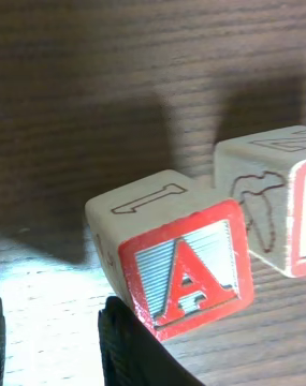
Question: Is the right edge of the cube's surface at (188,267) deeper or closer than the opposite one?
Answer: deeper

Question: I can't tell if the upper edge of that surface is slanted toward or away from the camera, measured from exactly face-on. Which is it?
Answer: toward the camera

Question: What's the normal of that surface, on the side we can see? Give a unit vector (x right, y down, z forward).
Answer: [0.39, 0.23, -0.89]

